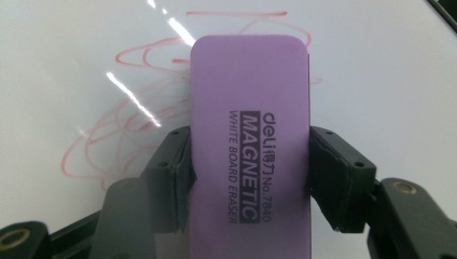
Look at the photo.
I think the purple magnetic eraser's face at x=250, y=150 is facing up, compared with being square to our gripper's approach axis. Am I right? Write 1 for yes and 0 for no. 1
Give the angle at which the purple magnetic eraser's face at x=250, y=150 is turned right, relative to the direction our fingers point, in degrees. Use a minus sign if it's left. -1
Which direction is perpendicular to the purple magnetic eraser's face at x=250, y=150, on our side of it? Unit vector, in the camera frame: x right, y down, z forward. [-0.01, 0.02, -1.00]
